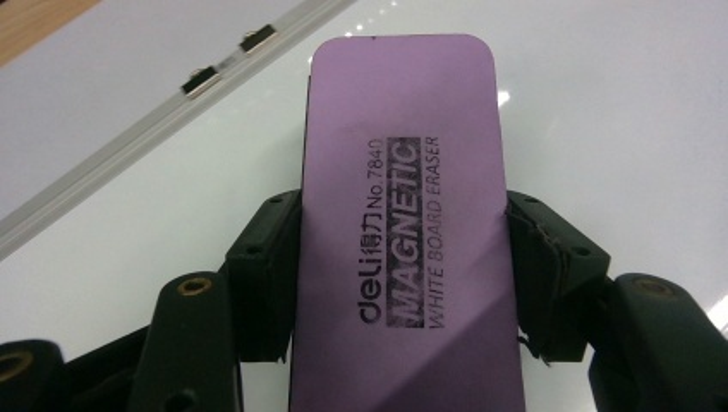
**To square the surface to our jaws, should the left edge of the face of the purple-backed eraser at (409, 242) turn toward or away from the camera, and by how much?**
turn it 3 degrees toward the camera

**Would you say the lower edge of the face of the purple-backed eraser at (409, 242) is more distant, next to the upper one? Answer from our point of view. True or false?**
false

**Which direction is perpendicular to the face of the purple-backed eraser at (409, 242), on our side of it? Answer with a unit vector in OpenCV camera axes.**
(-0.05, -0.26, -0.96)

